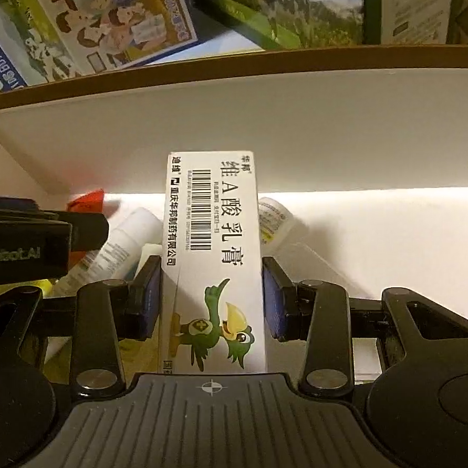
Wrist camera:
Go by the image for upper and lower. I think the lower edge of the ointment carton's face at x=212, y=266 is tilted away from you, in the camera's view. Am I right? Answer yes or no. no
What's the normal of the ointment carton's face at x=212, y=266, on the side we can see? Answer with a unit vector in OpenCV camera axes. x=0.02, y=-0.43, z=-0.90
